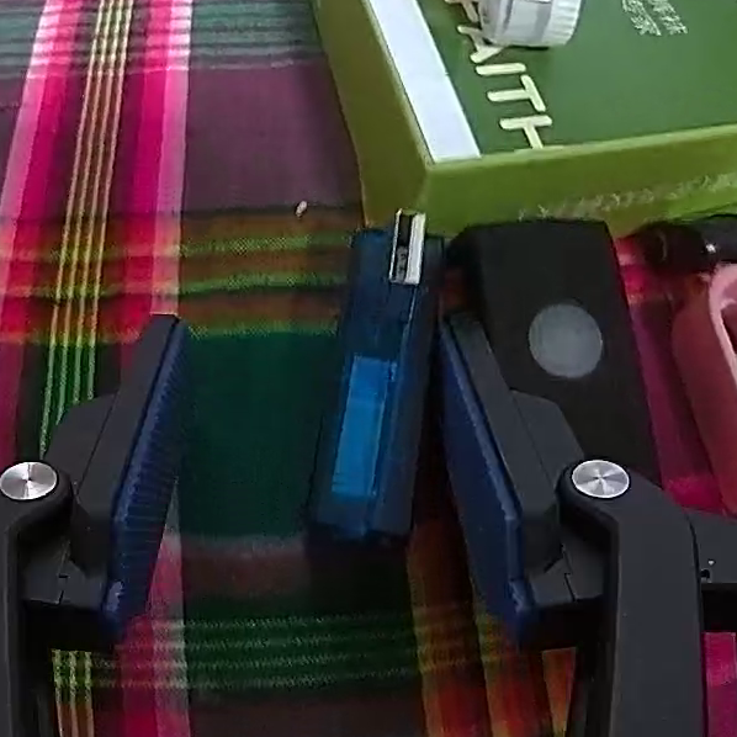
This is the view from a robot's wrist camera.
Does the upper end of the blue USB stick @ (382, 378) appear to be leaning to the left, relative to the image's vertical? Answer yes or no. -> no
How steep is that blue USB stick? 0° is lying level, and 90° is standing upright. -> 8°
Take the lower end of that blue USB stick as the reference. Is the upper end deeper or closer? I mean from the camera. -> deeper
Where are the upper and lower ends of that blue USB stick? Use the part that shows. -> (406, 213) and (354, 542)
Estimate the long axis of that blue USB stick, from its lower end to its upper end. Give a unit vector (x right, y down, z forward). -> x=0.15, y=-0.96, z=0.24
